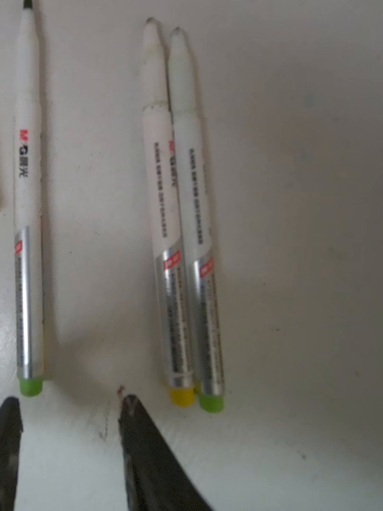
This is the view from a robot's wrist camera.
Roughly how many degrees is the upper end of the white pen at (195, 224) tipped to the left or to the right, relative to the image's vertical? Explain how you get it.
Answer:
Ends: upper (177, 27); lower (212, 412)
Result: Left by 5°
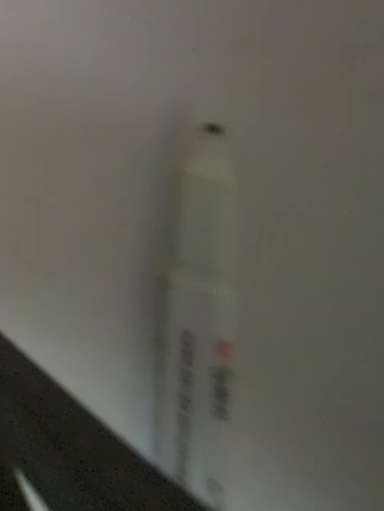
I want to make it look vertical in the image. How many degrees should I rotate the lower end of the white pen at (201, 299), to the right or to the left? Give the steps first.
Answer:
Ends: lower (189, 495); upper (213, 124)
Result: Turn it right by 4°
